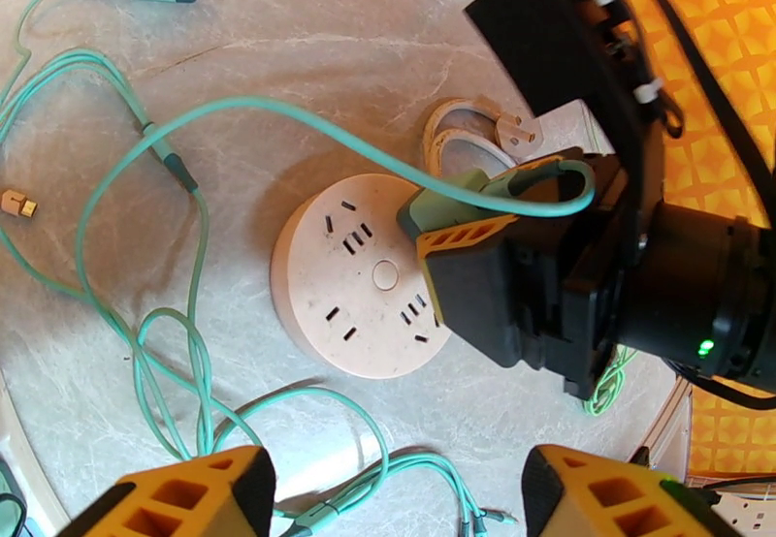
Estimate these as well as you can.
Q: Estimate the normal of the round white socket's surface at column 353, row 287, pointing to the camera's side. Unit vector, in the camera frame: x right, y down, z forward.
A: x=0.50, y=-0.06, z=-0.86
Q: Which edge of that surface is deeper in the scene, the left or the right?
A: The right edge.
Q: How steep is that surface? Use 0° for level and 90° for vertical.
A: 1°.
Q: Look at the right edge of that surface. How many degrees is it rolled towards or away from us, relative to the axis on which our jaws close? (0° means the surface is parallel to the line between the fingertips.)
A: 30° away from us.
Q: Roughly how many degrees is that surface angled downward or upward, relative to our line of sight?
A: 1° upward.
